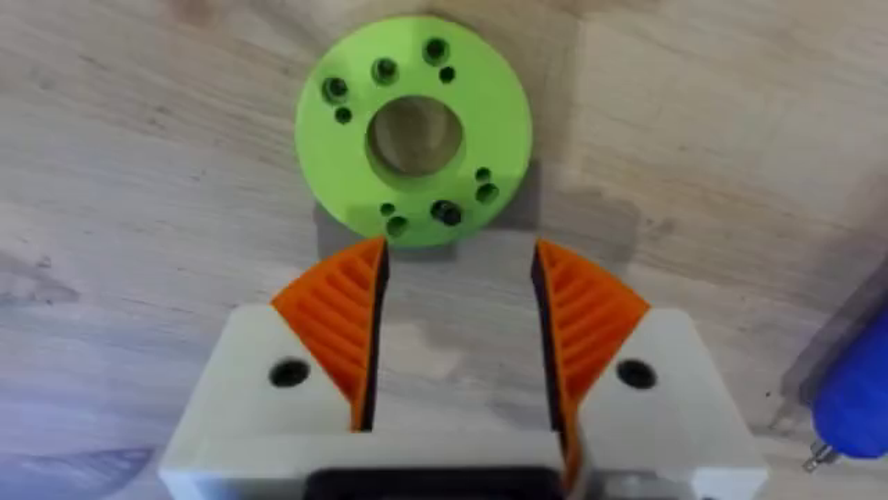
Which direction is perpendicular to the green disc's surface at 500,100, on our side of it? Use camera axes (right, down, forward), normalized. [0.08, 0.45, -0.89]
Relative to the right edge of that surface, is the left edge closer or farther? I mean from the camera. closer
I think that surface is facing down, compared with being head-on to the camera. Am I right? yes
